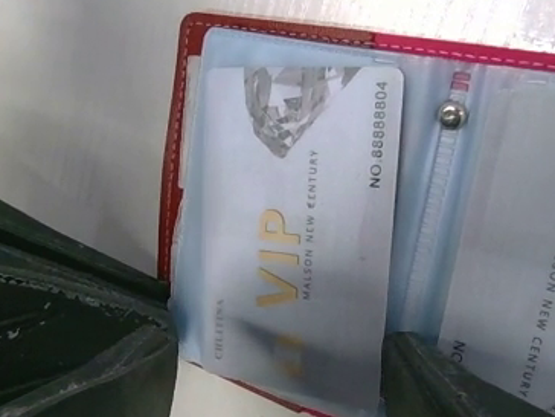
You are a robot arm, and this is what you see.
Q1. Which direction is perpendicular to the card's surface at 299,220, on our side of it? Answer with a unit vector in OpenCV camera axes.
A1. [-0.43, 0.06, -0.90]

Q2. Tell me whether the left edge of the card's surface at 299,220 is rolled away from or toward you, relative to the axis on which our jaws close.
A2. Away

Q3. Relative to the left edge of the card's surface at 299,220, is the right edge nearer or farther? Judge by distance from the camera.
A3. Nearer

